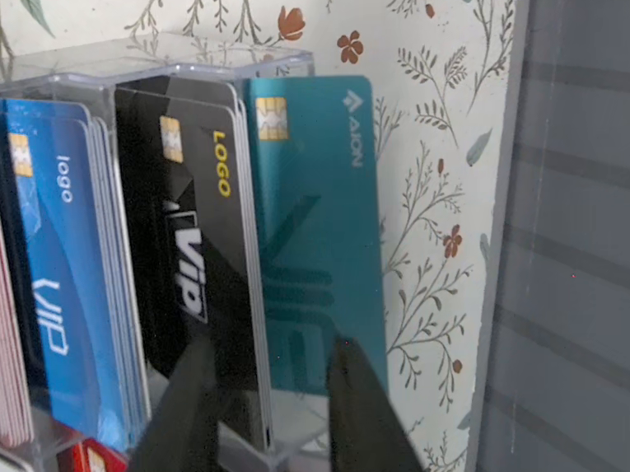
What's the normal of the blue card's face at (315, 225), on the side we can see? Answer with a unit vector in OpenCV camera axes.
(-0.18, 0.45, -0.87)

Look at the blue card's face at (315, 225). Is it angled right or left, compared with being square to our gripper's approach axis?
Left.

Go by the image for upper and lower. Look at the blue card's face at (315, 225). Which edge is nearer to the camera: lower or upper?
The upper edge.

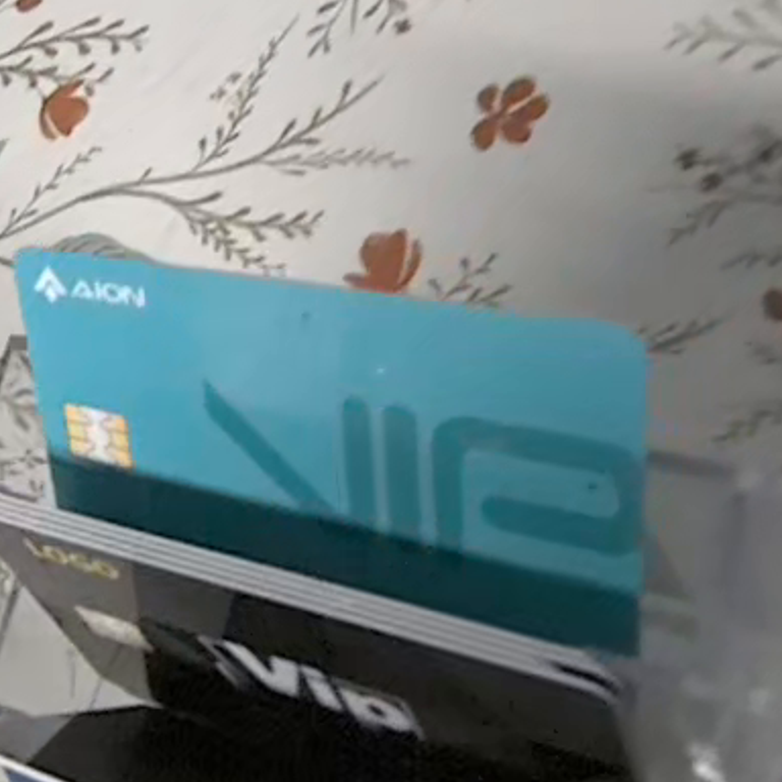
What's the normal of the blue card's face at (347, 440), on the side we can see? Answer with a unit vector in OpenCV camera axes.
(-0.41, 0.44, -0.80)

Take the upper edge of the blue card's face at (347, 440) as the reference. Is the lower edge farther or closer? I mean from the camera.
Farther.

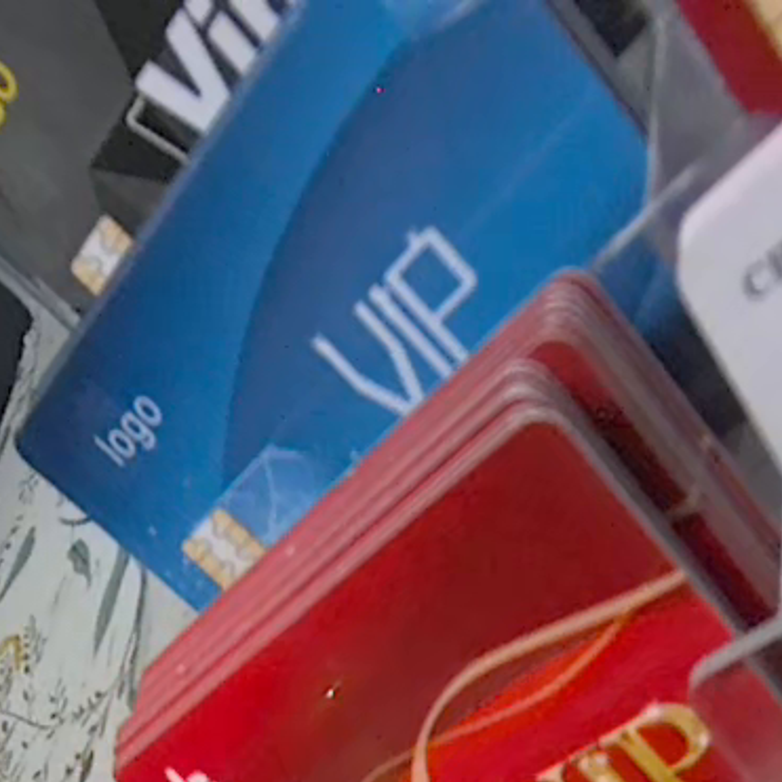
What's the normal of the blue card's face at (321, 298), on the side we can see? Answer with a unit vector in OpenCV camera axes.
(-0.34, 0.58, -0.75)

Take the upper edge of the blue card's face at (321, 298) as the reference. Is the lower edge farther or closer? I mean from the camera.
Farther.

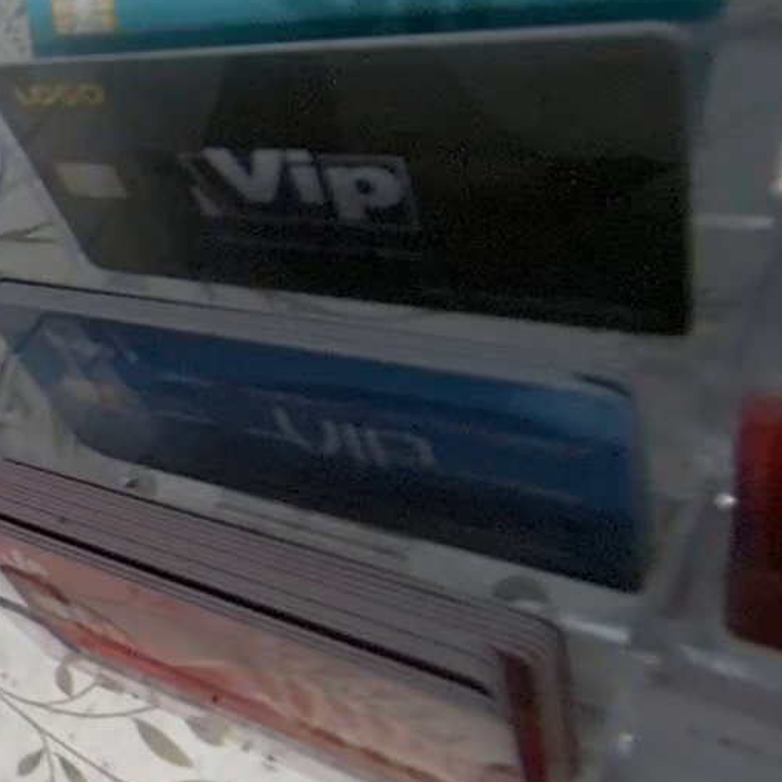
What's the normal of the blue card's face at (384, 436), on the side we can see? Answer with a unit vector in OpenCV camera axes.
(-0.36, 0.81, -0.46)

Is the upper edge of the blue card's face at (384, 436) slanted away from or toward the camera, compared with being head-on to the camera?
Toward.

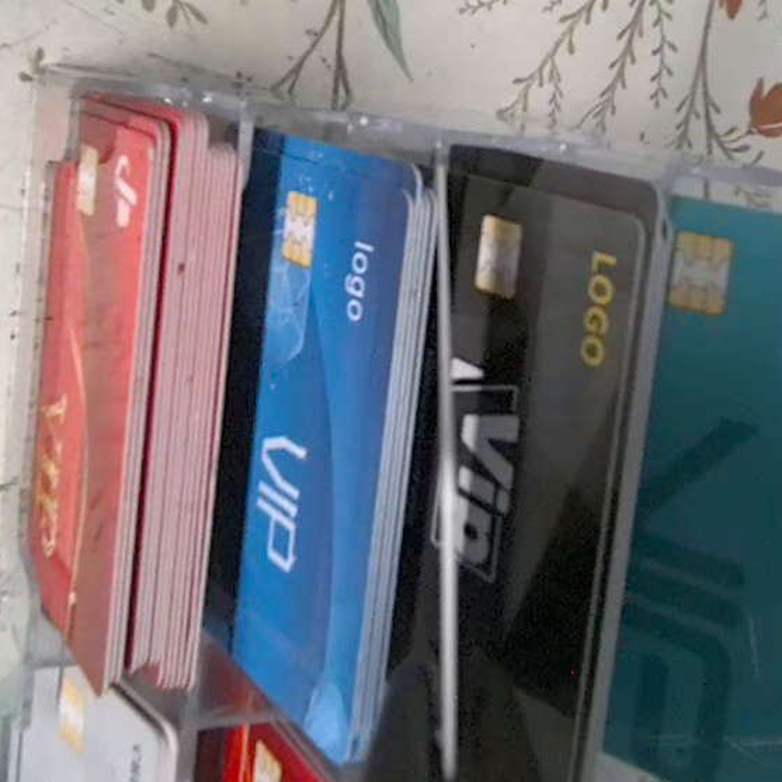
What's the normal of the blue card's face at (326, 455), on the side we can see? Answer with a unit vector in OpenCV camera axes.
(-0.75, 0.12, -0.65)

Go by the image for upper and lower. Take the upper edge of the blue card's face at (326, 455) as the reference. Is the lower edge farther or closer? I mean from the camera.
Farther.

